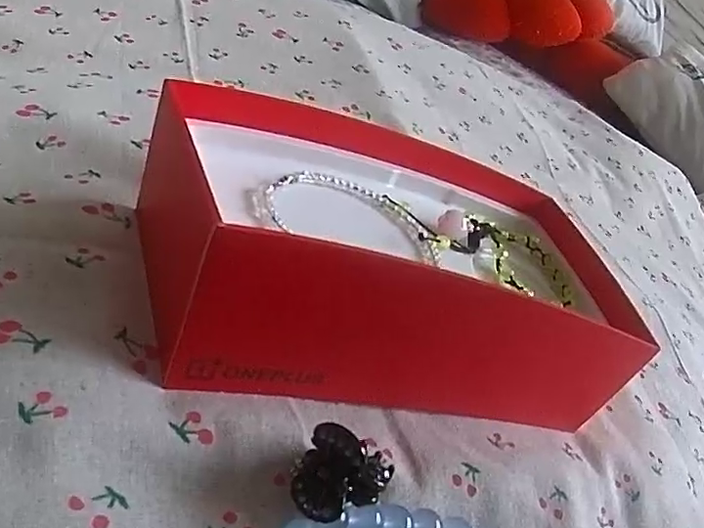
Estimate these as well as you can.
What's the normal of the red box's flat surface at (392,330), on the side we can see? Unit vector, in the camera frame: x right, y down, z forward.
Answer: (0.30, 0.62, -0.72)
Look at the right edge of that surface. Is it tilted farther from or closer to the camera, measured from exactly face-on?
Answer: farther
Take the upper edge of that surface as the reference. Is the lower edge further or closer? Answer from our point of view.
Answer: further
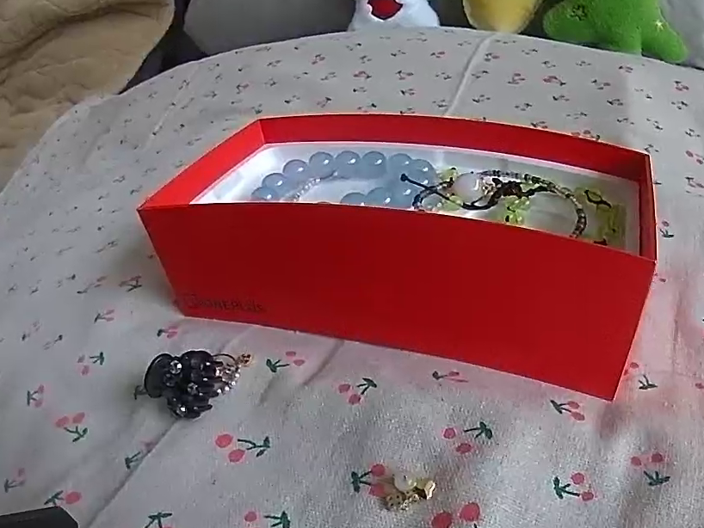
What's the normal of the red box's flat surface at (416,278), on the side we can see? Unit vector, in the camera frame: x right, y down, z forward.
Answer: (-0.40, 0.53, -0.75)
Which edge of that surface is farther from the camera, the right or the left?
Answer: left
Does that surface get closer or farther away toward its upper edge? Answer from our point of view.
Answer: closer
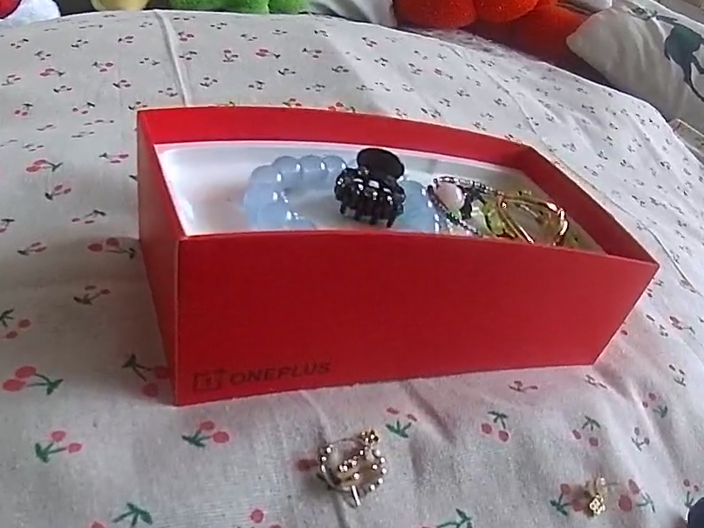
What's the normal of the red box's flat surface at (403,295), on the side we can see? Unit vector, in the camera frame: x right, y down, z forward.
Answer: (0.37, 0.57, -0.73)
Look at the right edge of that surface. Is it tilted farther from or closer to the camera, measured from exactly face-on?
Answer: farther
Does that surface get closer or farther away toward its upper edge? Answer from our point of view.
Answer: closer
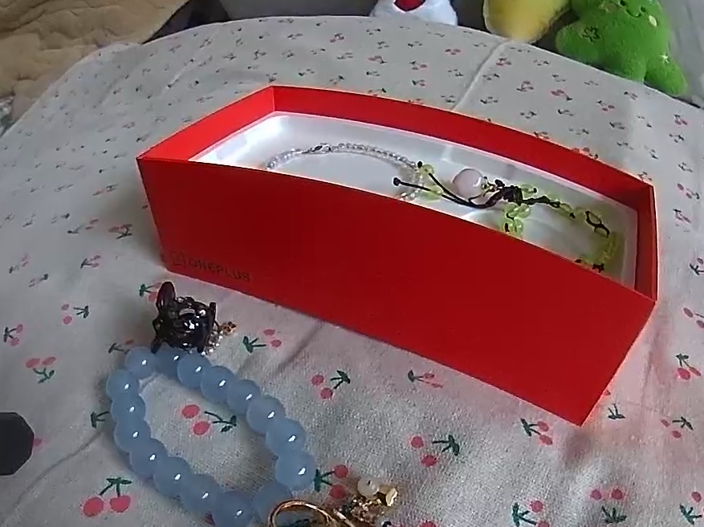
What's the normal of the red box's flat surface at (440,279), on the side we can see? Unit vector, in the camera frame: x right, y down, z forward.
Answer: (-0.45, 0.51, -0.73)
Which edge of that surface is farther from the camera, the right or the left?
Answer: left
